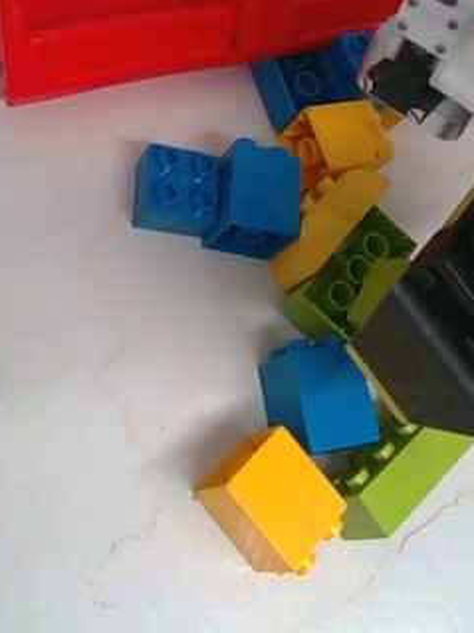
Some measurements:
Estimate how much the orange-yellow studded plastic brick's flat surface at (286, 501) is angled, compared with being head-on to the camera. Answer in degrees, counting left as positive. -25
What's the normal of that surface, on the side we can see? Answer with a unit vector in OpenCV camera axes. x=0.37, y=-0.22, z=-0.90
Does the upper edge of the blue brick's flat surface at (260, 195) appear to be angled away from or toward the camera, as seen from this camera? Away.
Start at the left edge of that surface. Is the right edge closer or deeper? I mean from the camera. Deeper.
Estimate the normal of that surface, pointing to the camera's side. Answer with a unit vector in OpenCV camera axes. x=0.39, y=-0.23, z=-0.89
